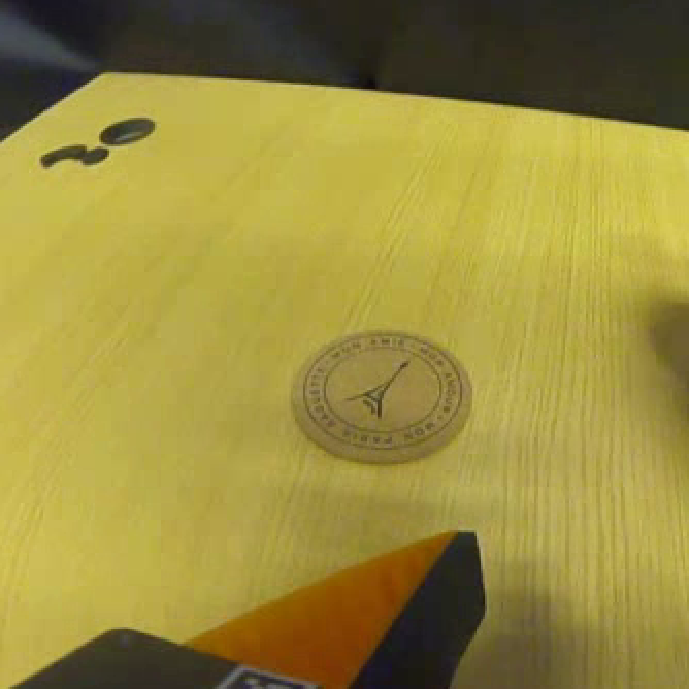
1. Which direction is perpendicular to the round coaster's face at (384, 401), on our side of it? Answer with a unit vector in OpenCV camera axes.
x=-0.09, y=-0.67, z=-0.74
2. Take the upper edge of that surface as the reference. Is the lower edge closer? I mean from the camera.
yep
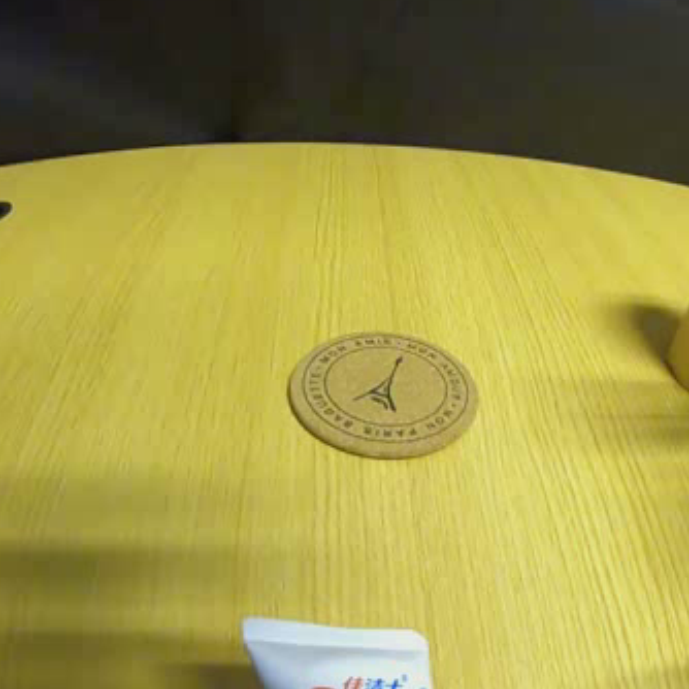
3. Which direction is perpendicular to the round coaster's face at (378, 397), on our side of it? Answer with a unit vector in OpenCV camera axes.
x=0.07, y=-0.78, z=-0.63
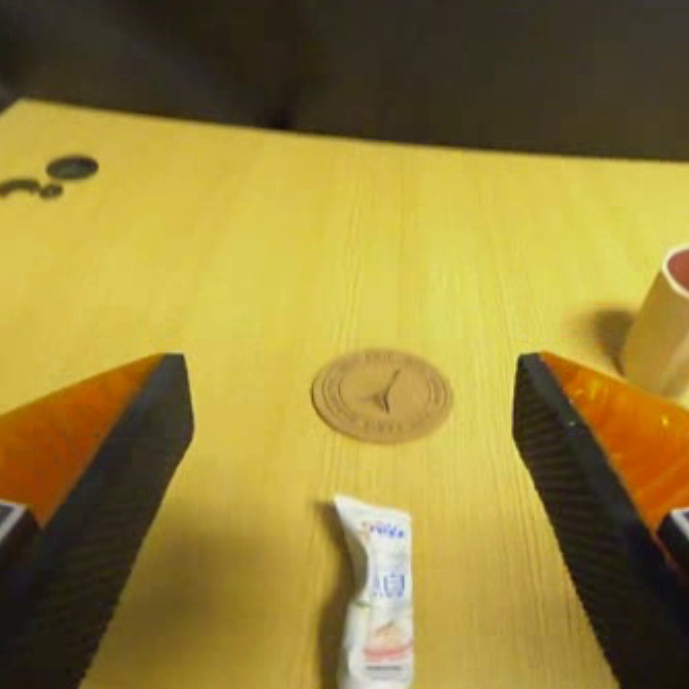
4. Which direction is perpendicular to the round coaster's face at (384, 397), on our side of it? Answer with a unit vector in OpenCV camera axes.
x=0.09, y=-0.65, z=-0.75
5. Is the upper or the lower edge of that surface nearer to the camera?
lower
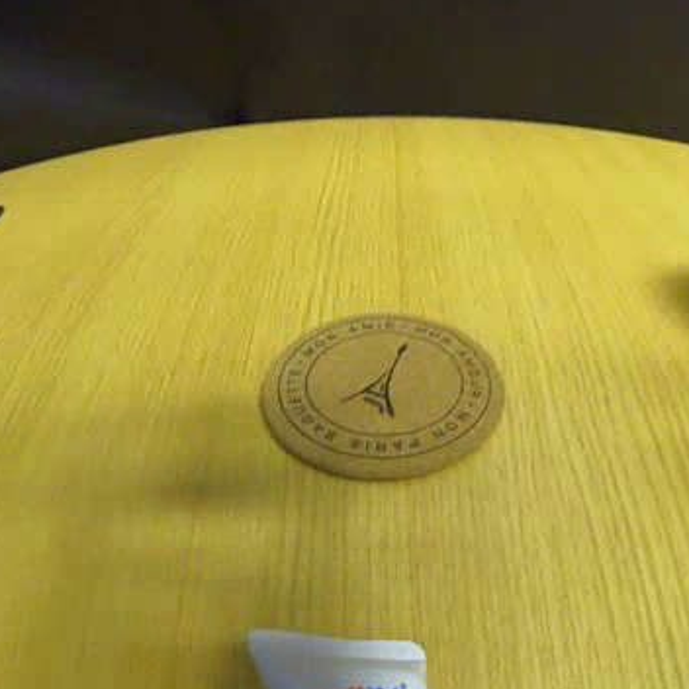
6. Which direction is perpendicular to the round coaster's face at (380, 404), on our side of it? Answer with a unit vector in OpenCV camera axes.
x=-0.04, y=-0.75, z=-0.66
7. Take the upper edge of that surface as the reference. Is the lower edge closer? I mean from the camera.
yep
